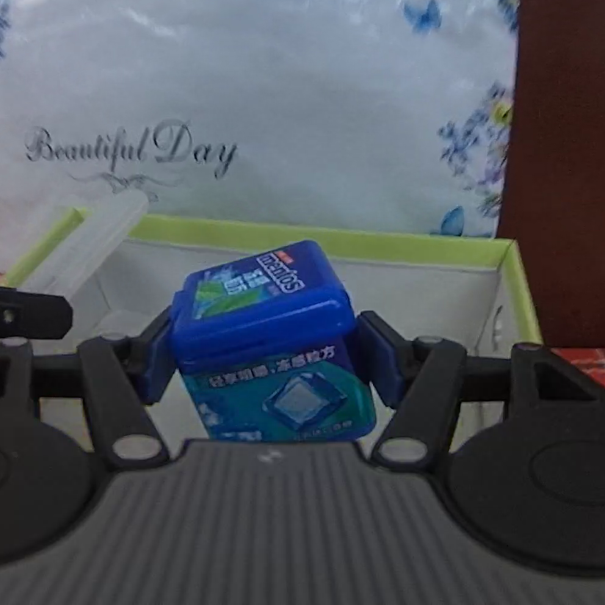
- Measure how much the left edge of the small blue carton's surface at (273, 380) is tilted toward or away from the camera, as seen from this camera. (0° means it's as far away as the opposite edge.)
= Toward the camera by 1°
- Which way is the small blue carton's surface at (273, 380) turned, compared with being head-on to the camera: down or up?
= Down
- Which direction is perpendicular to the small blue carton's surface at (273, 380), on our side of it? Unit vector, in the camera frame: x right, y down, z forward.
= x=0.07, y=0.40, z=-0.92
